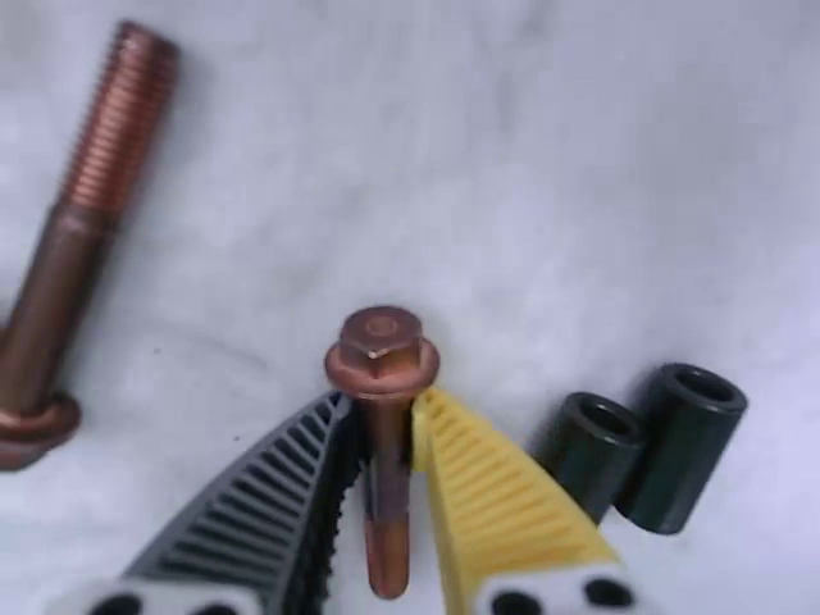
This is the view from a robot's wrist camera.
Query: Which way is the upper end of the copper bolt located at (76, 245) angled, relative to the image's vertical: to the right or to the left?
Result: To the right
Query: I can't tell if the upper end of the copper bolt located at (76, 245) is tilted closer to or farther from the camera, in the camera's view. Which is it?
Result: Closer to the camera
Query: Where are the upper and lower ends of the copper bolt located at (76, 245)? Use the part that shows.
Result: (150, 31) and (1, 469)
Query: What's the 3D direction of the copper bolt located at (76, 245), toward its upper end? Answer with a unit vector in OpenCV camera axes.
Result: (0.45, -0.85, -0.26)
